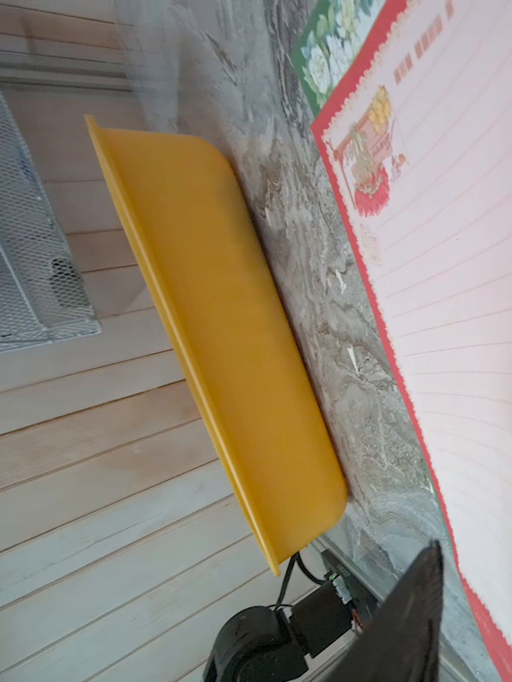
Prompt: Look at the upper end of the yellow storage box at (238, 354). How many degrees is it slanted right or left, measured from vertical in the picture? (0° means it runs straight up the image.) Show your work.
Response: Ends: upper (150, 116); lower (312, 552)
Result: Left by 20 degrees

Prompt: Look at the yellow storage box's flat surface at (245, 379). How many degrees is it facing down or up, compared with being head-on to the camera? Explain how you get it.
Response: Normal (right, down, forward): x=0.37, y=-0.11, z=-0.92
Result: Up by 3 degrees

